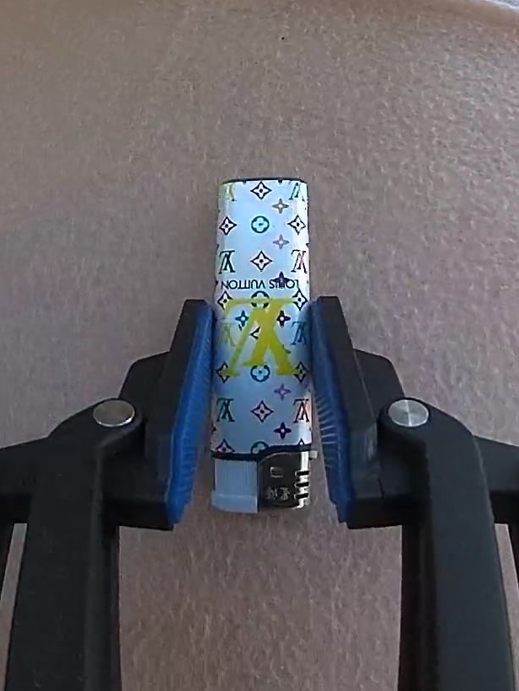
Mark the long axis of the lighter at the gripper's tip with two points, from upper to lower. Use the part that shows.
(257, 178) and (266, 513)
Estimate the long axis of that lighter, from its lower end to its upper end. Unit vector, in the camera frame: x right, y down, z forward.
(-0.02, -1.00, 0.08)
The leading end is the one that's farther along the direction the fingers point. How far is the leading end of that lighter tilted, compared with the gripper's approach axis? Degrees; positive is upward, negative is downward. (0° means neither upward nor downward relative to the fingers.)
53
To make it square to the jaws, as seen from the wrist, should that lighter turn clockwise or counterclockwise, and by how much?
Turn it CW by 2 deg
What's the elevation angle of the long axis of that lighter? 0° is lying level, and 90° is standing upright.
0 deg
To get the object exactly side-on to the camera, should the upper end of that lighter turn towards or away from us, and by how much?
Turn it towards us by 5 deg
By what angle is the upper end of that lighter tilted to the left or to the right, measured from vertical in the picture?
Left by 1 deg
